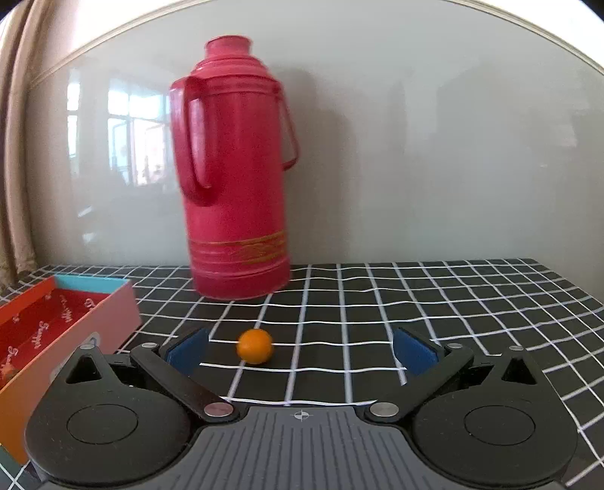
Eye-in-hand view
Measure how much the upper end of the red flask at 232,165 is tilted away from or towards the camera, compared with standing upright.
1 degree towards
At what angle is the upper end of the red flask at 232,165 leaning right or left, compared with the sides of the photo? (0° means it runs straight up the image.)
4 degrees left
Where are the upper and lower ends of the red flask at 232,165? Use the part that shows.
228,35 and 246,298
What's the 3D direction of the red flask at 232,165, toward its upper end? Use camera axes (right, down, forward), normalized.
x=-0.04, y=-0.95, z=-0.30
